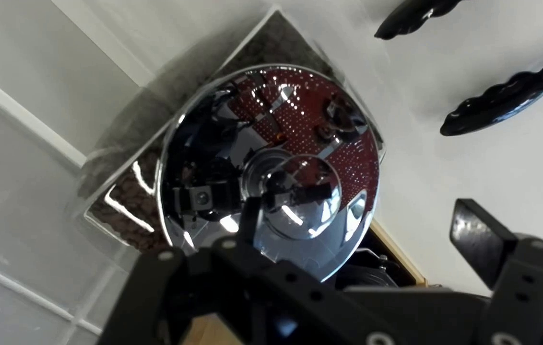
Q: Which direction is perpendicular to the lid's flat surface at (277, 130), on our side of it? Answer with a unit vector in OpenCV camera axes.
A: x=0.31, y=0.19, z=-0.93
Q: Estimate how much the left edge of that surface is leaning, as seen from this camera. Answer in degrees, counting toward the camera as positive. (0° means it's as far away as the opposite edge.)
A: 19
